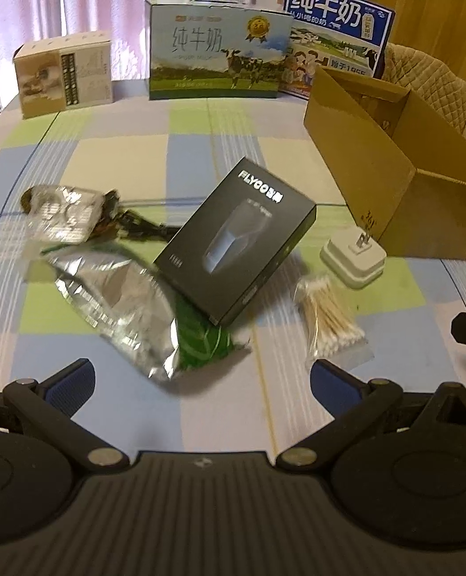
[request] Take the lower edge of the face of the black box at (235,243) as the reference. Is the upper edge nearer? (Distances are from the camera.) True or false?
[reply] false
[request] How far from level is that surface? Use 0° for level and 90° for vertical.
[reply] 32°
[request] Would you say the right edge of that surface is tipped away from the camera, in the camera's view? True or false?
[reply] false
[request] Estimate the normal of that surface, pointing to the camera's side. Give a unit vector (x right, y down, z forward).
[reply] x=-0.19, y=-0.17, z=-0.97
